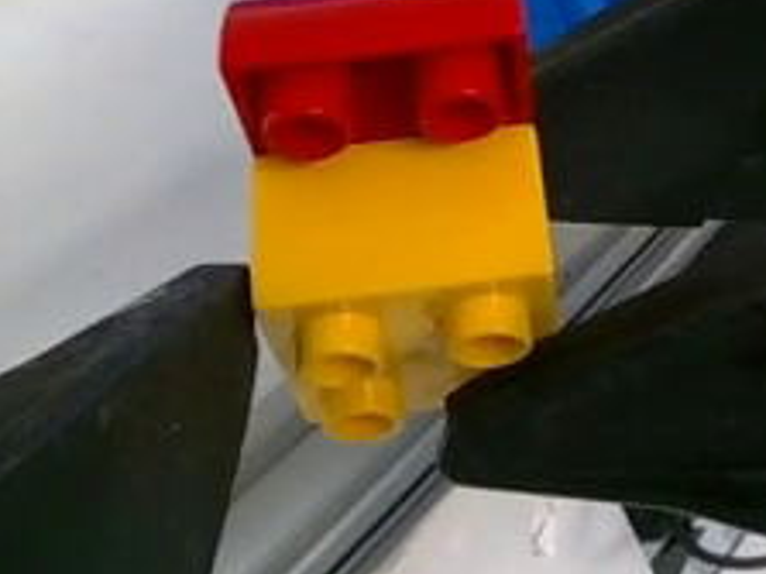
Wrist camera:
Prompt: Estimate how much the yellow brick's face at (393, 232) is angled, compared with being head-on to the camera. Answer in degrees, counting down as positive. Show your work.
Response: Normal (right, down, forward): (-0.09, -0.30, -0.95)
Result: -20

